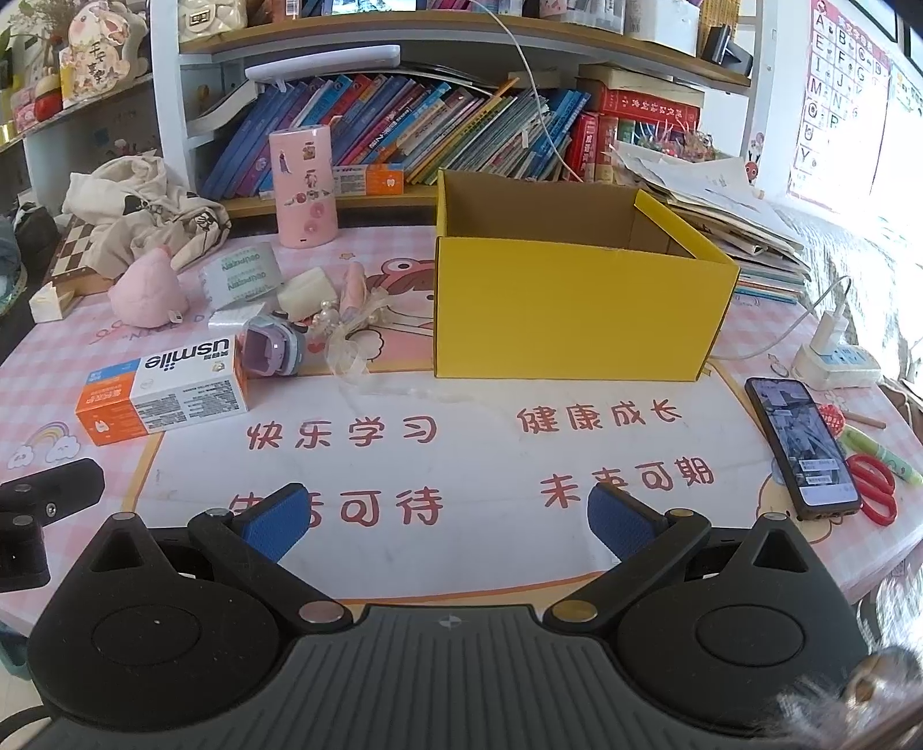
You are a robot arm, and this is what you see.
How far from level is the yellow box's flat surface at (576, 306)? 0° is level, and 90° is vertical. 89°
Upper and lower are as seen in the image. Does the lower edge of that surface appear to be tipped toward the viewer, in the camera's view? no
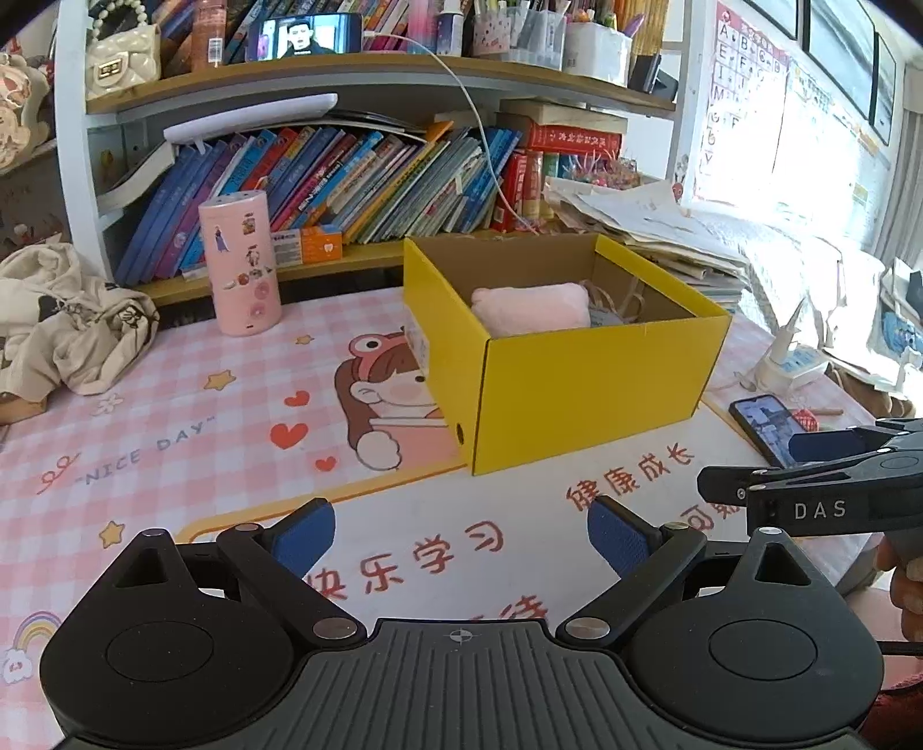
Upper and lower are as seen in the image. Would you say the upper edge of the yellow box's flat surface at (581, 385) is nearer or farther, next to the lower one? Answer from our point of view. nearer
